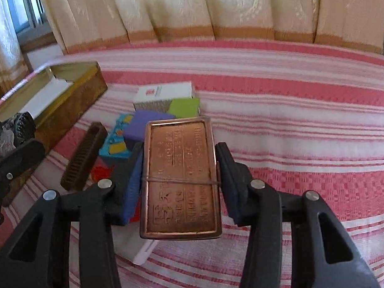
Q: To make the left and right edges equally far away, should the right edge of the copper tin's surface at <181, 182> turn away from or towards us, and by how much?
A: turn it 6 degrees away from us
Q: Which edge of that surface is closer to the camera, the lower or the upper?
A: the lower edge
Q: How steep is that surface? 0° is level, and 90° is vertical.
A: 14 degrees
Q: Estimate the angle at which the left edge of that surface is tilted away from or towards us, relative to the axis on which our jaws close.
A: 7 degrees away from us
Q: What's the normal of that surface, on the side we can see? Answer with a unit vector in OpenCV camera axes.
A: [-0.06, -0.46, -0.88]
